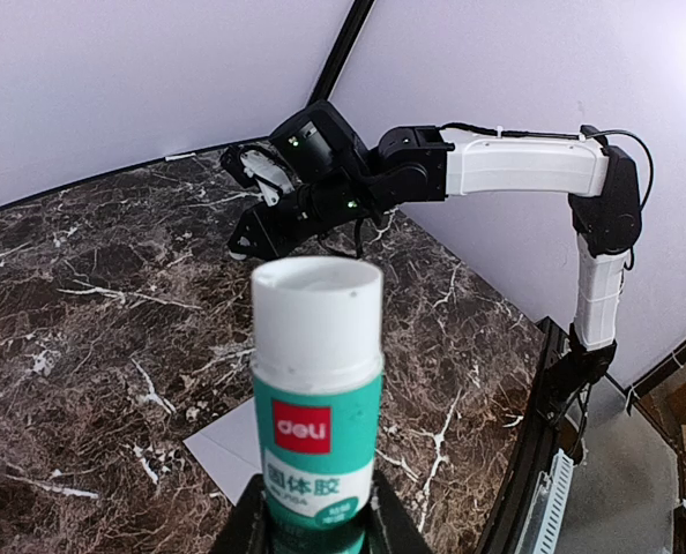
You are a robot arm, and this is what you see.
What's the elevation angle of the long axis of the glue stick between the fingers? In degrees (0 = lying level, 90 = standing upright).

54 deg

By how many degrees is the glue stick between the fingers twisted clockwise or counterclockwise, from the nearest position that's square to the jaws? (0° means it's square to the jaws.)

0 deg

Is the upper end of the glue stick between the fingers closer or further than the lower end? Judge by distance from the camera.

Closer

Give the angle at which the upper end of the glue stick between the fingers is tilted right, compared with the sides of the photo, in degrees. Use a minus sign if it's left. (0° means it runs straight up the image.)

-1

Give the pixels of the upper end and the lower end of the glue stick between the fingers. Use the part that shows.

(312, 256) and (319, 529)

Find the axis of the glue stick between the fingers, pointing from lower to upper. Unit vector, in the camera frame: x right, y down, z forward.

(-0.01, -0.97, -0.26)

